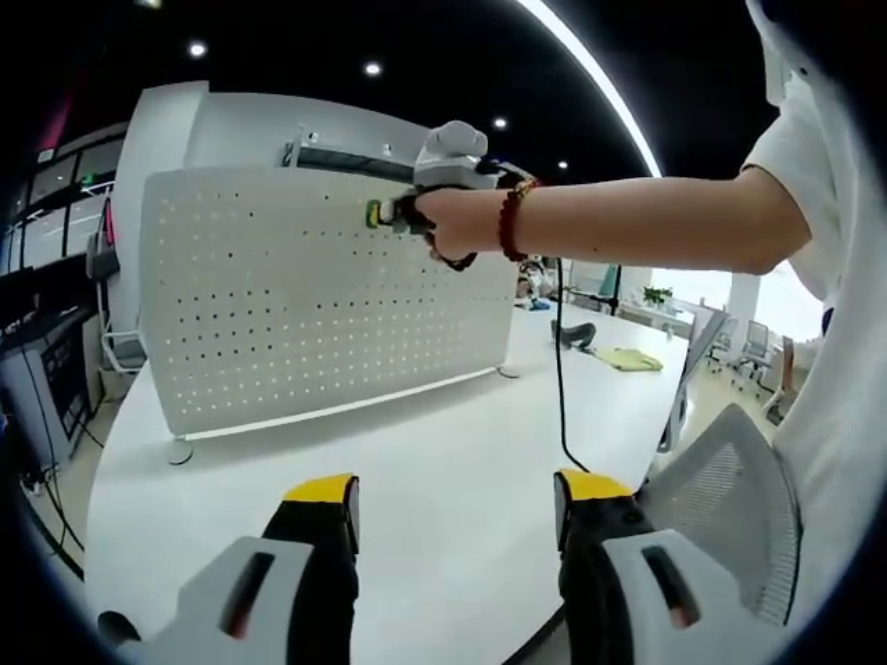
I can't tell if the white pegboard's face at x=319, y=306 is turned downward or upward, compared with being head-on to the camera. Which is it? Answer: down
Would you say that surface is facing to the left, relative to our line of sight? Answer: no
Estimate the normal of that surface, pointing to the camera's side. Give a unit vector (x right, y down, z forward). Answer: [0.63, 0.27, -0.73]
